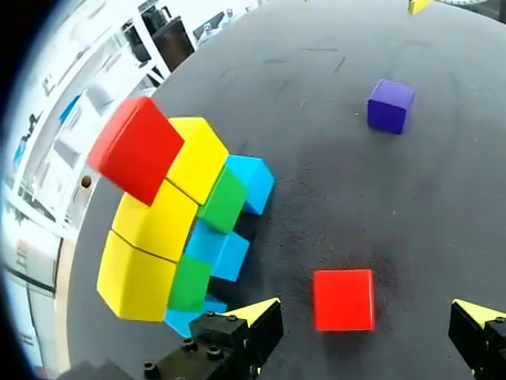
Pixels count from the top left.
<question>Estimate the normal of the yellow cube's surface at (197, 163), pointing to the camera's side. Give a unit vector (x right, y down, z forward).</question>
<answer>x=0.79, y=0.21, z=-0.58</answer>
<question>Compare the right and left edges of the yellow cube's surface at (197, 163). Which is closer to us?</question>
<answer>Left.</answer>
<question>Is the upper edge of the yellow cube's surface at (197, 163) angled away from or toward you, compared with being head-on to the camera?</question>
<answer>Toward.</answer>
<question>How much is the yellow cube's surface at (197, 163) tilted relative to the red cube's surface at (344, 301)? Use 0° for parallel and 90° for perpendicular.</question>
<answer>88 degrees.</answer>
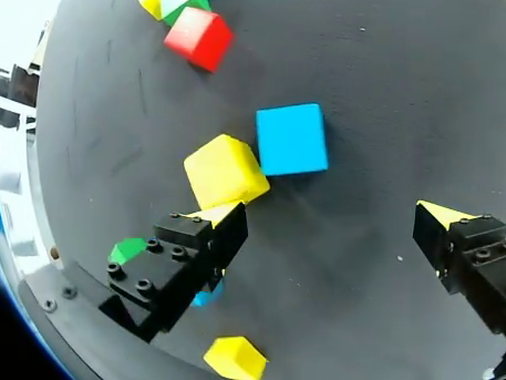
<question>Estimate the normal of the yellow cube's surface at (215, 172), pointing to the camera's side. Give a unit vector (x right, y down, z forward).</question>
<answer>x=-0.34, y=0.07, z=-0.94</answer>
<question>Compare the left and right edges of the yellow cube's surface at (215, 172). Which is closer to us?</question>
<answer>Right.</answer>
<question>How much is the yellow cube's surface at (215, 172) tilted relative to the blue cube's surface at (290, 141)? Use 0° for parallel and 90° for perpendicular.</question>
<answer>3 degrees.</answer>
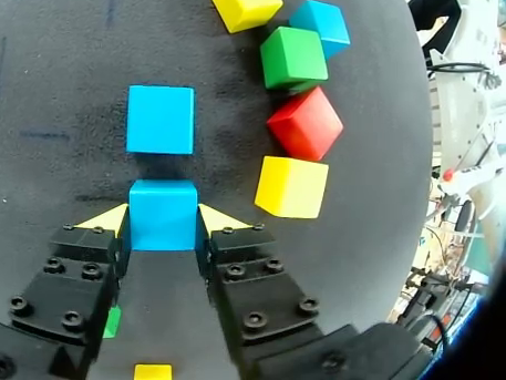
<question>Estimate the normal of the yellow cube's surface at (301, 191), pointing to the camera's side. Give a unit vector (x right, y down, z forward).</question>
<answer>x=0.39, y=0.19, z=-0.90</answer>
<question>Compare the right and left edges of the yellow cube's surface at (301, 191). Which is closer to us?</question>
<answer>Left.</answer>
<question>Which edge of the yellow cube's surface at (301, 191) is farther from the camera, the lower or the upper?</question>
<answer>Lower.</answer>
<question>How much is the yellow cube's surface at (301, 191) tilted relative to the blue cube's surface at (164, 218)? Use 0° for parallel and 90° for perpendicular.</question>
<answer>0 degrees.</answer>
